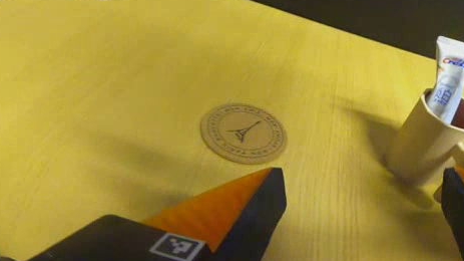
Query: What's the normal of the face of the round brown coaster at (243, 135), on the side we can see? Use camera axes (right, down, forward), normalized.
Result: x=0.12, y=-0.61, z=-0.78
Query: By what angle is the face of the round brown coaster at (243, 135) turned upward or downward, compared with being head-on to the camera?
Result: 37 degrees upward
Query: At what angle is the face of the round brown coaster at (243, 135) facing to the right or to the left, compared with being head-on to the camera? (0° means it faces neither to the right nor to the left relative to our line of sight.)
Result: 10 degrees to the right
